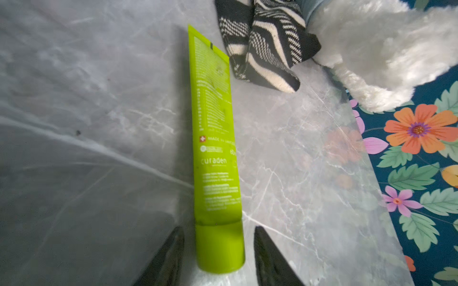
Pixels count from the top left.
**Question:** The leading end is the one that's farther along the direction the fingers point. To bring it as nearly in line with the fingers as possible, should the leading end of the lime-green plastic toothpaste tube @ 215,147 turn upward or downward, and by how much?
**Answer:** turn it 45 degrees downward

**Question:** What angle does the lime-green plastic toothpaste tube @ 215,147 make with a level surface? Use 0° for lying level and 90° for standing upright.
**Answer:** 4 degrees

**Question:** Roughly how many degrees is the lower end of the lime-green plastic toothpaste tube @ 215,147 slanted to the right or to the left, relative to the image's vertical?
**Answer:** 3 degrees to the right

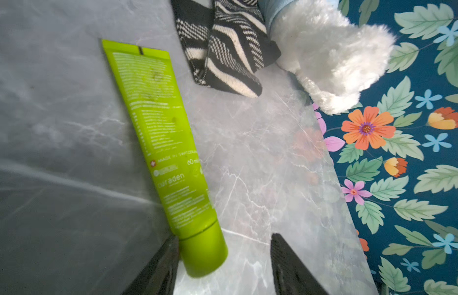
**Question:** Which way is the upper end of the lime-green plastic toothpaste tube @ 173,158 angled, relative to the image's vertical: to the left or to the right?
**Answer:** to the left

